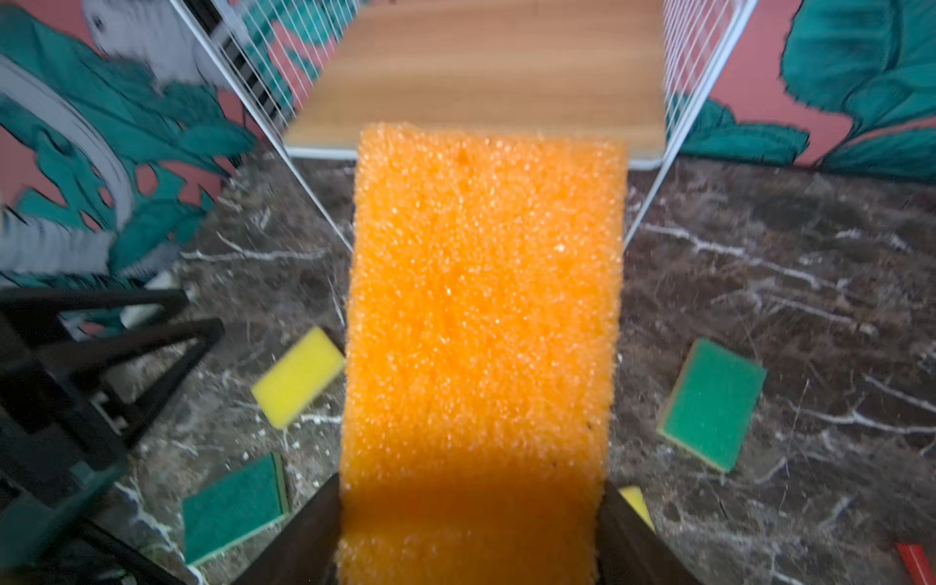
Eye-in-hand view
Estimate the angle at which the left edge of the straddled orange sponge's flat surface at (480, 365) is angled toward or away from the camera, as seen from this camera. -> 3° away from the camera
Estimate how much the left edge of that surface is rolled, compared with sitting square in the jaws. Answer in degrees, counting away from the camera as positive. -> 7
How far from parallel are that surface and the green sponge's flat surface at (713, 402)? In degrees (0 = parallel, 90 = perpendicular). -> 27°
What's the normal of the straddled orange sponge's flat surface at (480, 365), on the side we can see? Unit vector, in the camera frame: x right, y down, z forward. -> (-0.09, -0.01, -1.00)
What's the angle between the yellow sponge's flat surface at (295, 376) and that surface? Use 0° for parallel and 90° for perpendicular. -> 25°
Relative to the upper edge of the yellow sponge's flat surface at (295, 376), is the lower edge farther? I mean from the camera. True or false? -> false
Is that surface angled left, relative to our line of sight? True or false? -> true
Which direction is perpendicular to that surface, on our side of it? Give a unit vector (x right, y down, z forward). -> (-0.11, -0.43, -0.90)
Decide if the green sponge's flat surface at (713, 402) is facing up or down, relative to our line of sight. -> up
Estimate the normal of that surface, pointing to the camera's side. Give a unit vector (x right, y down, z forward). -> (-0.17, -0.45, -0.88)
